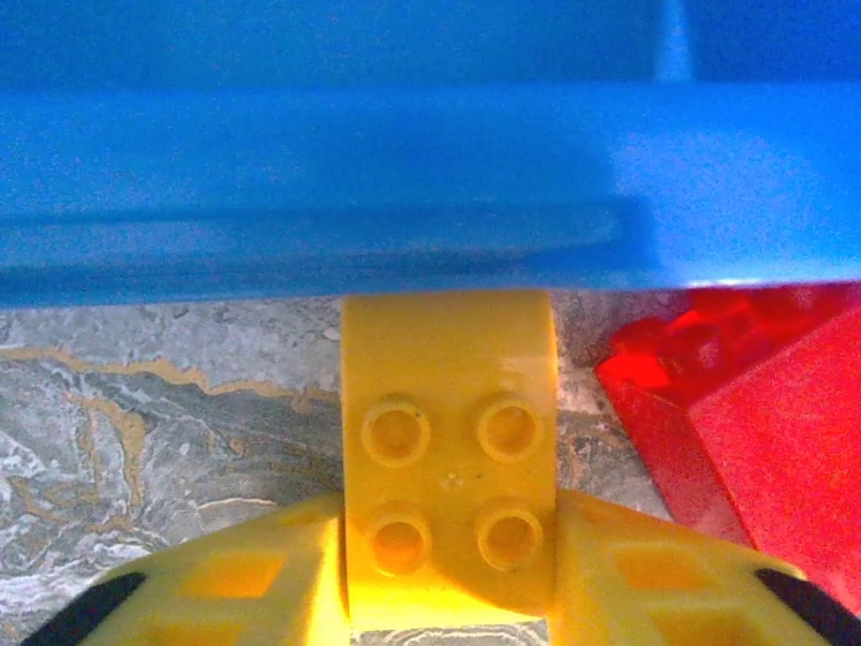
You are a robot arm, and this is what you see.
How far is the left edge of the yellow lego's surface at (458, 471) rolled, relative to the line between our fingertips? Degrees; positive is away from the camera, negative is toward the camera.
-3

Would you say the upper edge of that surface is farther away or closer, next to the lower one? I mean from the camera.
closer

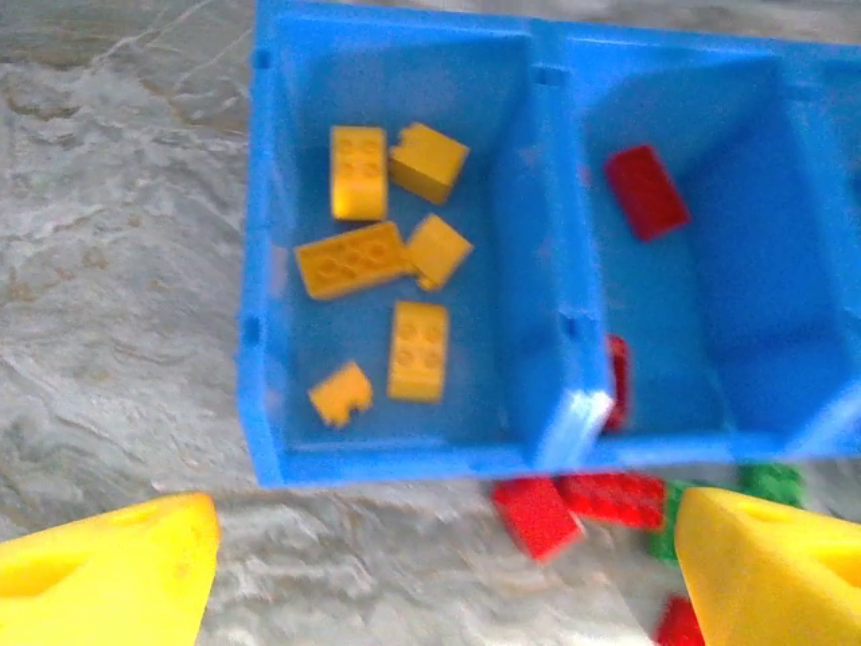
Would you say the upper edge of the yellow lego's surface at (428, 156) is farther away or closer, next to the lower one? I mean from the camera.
farther away

